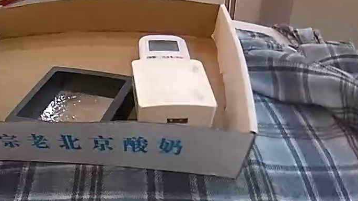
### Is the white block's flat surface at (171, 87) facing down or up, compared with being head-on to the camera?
up

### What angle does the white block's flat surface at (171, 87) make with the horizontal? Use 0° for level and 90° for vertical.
6 degrees

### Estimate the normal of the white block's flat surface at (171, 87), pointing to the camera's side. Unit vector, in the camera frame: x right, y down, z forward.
x=0.10, y=-0.75, z=-0.65

